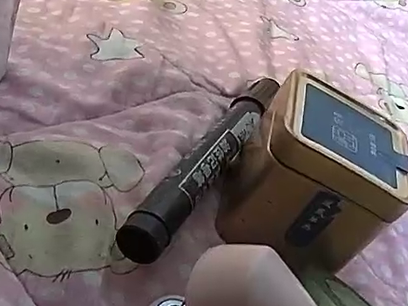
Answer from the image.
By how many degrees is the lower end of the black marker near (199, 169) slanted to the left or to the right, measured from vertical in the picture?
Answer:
Left by 40°.
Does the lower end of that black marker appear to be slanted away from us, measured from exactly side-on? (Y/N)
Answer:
N
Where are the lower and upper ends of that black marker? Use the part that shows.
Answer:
(127, 259) and (275, 82)
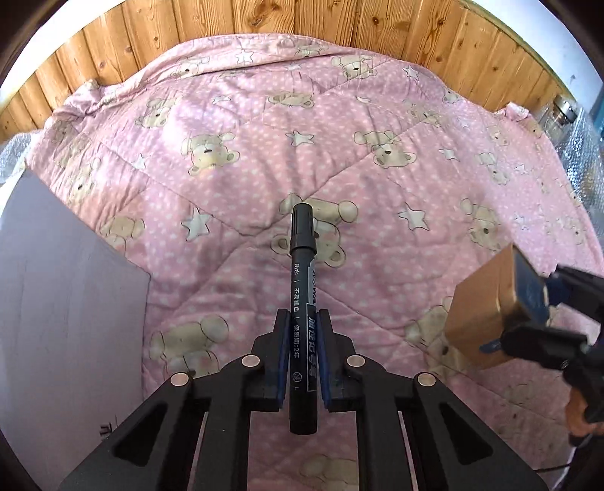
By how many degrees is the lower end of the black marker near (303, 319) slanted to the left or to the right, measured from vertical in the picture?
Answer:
0°.
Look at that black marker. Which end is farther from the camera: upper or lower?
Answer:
Upper.
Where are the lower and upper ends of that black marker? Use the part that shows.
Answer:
(302, 434) and (303, 203)
